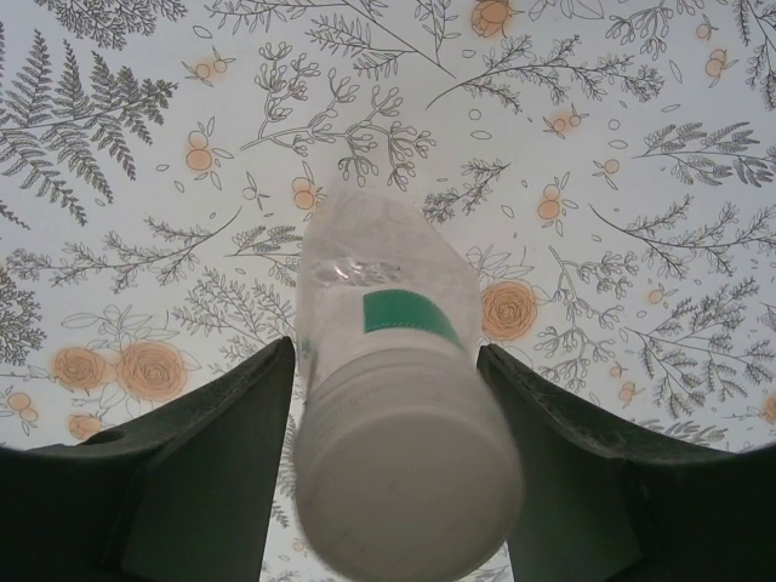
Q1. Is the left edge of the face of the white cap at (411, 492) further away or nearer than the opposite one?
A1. nearer

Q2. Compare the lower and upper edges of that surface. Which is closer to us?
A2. the upper edge

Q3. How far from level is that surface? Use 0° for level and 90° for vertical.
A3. 9 degrees

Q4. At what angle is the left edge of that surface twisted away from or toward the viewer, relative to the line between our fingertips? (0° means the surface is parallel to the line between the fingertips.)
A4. toward the viewer by 7 degrees

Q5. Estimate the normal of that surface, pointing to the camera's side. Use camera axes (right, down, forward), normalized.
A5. (0.11, 0.16, -0.98)

